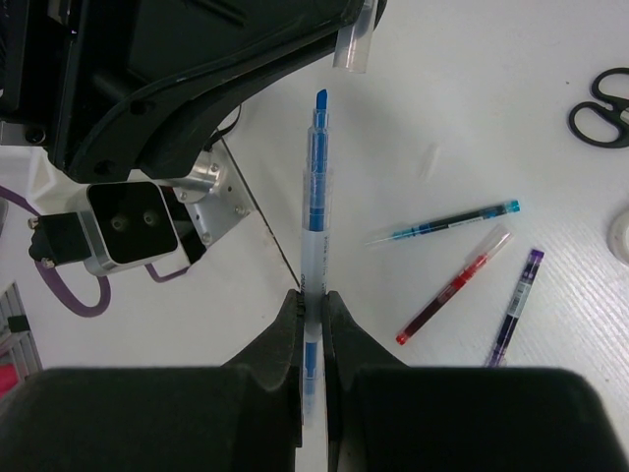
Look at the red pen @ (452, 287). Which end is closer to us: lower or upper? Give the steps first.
Ends: lower (398, 342); upper (508, 230)
Axis, upper to lower (right, down, forward): (-0.60, 0.75, 0.28)
Result: the upper end

